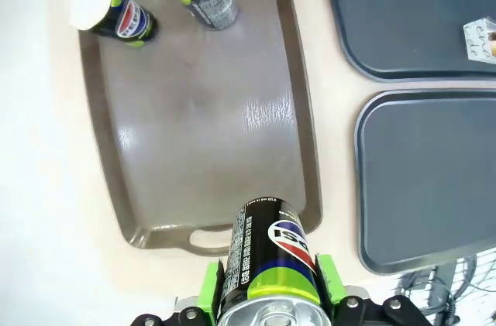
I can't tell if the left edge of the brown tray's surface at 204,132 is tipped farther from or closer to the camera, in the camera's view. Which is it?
farther
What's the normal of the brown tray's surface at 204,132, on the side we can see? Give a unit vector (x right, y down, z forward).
(-0.11, 0.23, -0.97)
